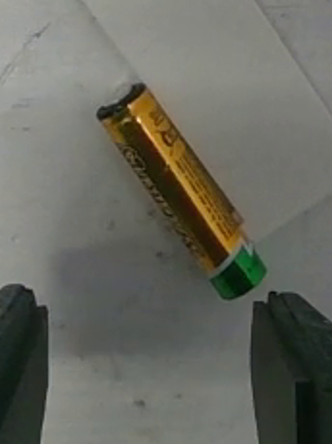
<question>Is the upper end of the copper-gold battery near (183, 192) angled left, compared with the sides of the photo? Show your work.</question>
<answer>Ends: upper (118, 96); lower (249, 289)
Result: Yes</answer>
